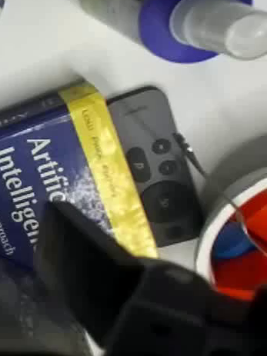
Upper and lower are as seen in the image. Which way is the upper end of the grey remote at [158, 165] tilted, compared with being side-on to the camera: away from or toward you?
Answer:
Toward
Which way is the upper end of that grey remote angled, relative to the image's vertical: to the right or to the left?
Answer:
Left
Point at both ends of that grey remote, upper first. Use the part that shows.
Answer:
[137, 89] and [181, 244]
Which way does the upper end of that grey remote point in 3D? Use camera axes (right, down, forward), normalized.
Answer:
[-0.21, -0.86, -0.47]
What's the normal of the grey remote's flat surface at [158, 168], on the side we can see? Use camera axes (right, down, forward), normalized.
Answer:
[0.29, 0.41, -0.87]
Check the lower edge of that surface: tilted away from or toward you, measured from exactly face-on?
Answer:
Away
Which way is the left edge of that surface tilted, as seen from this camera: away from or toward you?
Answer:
Toward
